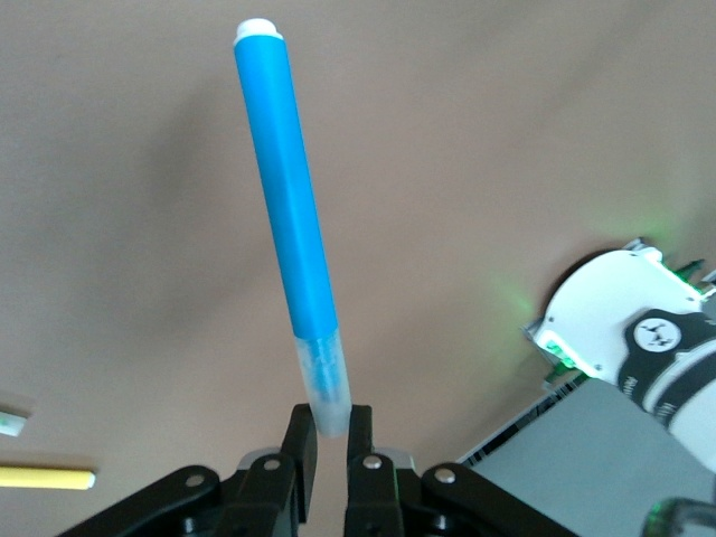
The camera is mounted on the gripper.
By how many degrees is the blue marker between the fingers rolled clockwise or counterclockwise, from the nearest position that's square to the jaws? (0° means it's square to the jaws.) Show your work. Ends: lower (335,437); upper (256,18)
Axis, upper to lower (right, down, forward): [0.14, 0.94, 0.31]
Fingers: [0.00, -0.11, 0.99]
Result: 7 deg CCW
